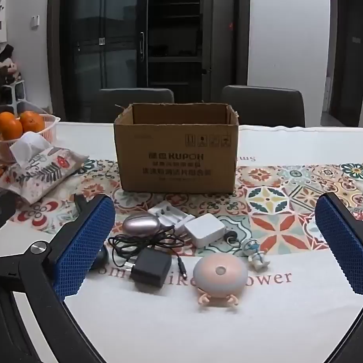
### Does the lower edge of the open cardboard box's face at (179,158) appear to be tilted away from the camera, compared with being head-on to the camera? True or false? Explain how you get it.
Normal (right, down, forward): x=-0.07, y=0.56, z=-0.82
Result: True

